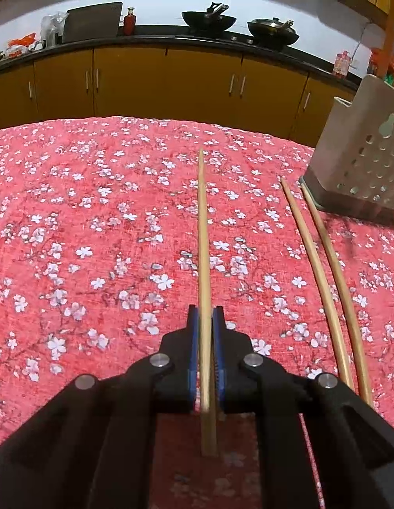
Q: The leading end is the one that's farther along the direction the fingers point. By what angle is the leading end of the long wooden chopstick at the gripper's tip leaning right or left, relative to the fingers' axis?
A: Left by 1°
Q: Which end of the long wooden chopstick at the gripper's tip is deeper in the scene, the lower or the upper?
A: Upper
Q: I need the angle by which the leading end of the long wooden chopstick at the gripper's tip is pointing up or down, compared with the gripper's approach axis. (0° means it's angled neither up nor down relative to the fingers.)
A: Up by 30°
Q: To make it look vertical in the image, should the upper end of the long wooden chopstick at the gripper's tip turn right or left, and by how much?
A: Turn it right by 2°
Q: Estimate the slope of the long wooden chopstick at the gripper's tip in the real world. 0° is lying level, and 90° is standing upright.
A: 6°
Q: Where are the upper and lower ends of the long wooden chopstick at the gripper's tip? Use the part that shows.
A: [201, 148] and [209, 456]
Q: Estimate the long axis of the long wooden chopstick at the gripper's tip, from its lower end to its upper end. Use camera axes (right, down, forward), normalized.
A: x=0.00, y=-0.71, z=0.70
